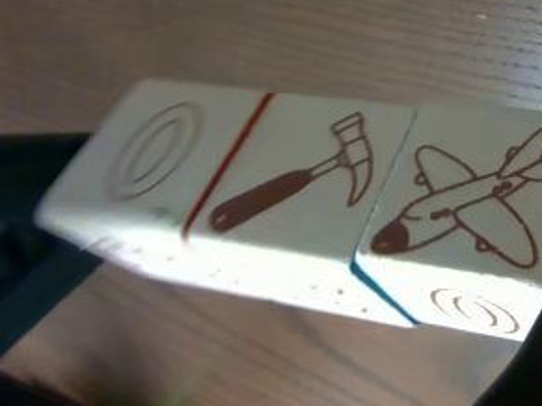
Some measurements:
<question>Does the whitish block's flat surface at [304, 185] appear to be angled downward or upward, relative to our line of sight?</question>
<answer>Up.</answer>
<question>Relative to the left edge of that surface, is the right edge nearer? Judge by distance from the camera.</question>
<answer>Yes.</answer>
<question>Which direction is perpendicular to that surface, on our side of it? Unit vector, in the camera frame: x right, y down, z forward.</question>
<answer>x=-0.50, y=-0.46, z=-0.74</answer>
